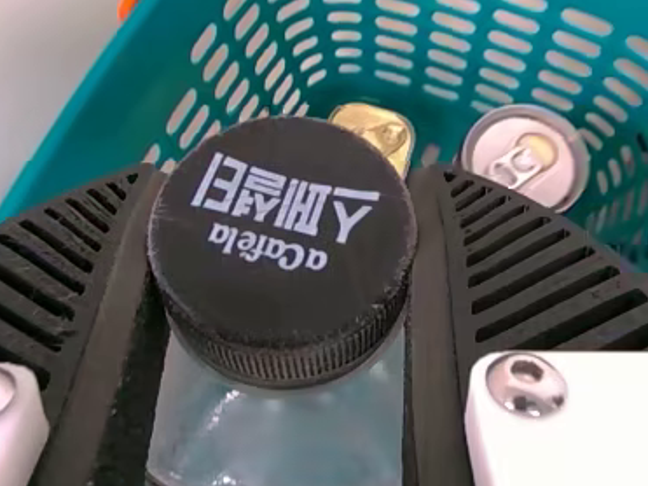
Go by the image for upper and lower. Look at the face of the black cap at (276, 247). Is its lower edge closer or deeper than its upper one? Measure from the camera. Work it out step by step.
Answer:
Normal (right, down, forward): [-0.03, -0.47, -0.88]
Result: closer
